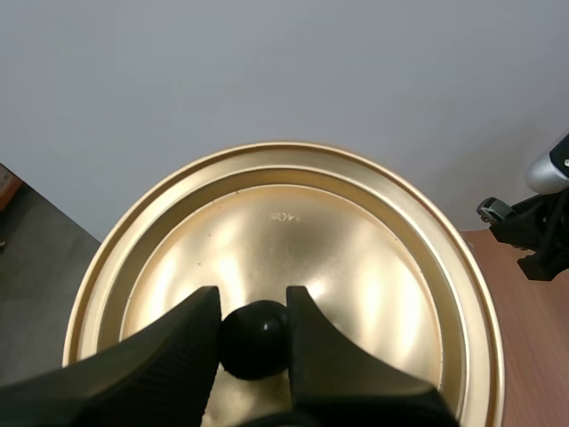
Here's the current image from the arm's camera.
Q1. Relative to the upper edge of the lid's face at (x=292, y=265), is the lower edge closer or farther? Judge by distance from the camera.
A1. Closer.

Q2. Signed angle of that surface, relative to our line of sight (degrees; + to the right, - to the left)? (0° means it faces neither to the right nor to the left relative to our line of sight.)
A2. -6

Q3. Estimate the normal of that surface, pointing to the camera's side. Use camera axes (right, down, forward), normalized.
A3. x=-0.13, y=-0.32, z=-0.94

